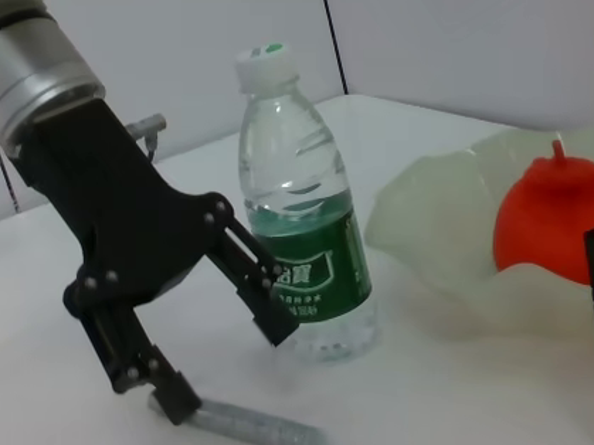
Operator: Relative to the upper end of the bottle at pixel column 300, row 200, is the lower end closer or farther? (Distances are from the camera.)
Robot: Farther
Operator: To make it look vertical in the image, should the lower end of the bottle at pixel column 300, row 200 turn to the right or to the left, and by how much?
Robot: Turn it left by 16 deg
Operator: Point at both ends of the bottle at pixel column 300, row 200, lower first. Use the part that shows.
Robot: column 345, row 358 and column 257, row 48
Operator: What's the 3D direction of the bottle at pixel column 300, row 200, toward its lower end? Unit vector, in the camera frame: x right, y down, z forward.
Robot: x=0.26, y=0.93, z=0.24
